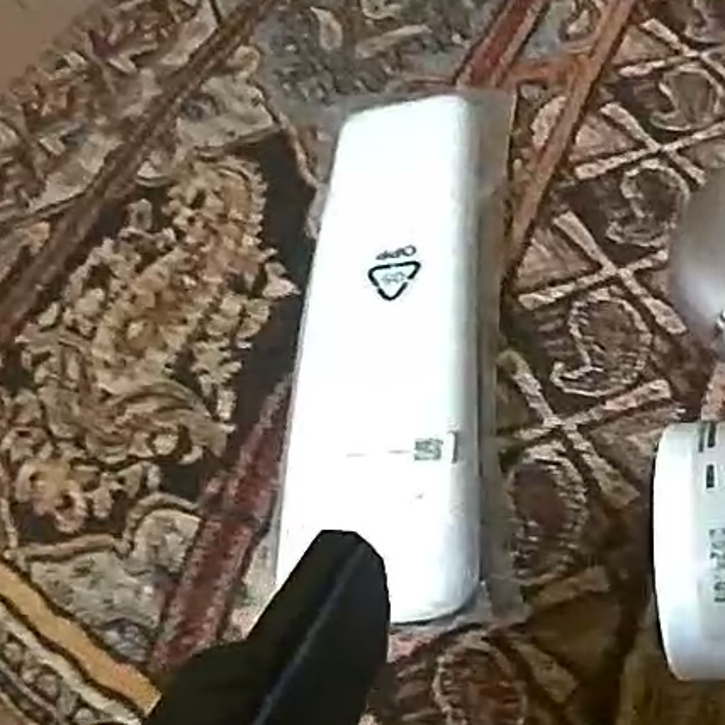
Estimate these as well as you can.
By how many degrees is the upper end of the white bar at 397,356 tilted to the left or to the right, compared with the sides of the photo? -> To the right by 3°
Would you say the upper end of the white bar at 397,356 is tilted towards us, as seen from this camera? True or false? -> False
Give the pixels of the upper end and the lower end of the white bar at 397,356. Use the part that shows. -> 419,90 and 388,622
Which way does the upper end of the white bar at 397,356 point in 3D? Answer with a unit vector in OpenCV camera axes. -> [0.07, -0.77, 0.63]
